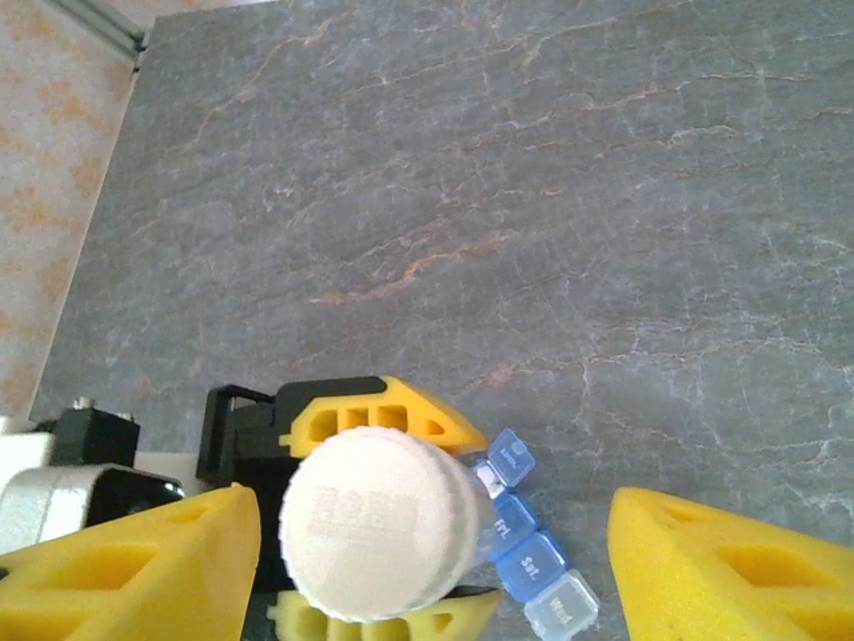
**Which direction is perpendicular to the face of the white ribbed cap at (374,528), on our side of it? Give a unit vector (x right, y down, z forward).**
[-0.17, -0.32, -0.93]

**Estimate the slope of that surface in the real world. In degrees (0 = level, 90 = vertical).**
16 degrees

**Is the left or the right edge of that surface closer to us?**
right

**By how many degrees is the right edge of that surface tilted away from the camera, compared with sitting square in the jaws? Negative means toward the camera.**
-9

